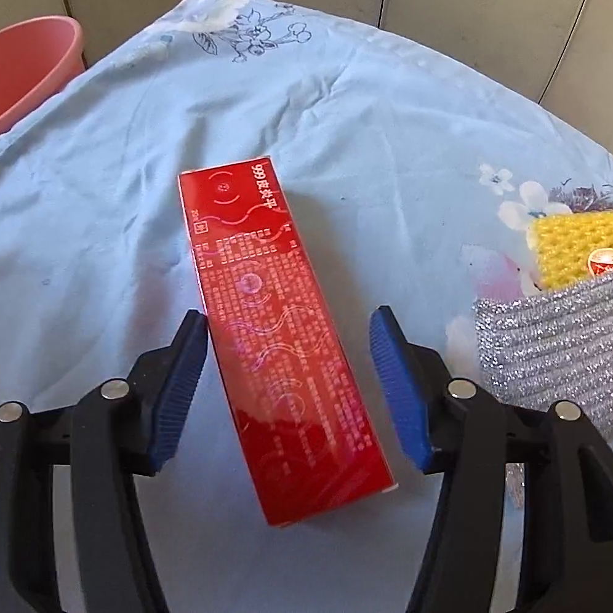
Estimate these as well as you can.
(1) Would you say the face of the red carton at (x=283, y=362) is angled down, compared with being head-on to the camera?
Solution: No
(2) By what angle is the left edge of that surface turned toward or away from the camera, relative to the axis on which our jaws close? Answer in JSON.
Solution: {"direction": "toward", "degrees": 1}
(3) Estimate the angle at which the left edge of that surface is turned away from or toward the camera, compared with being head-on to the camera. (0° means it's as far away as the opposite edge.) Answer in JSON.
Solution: {"direction": "toward", "degrees": 1}
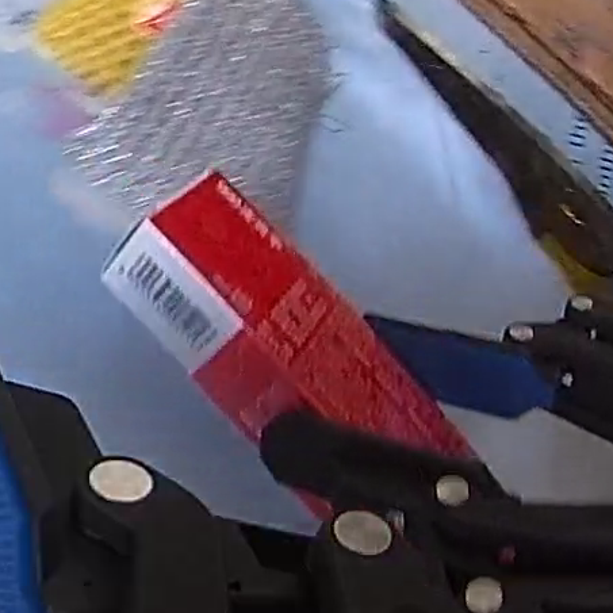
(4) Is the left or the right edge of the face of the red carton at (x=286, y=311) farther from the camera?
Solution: Right
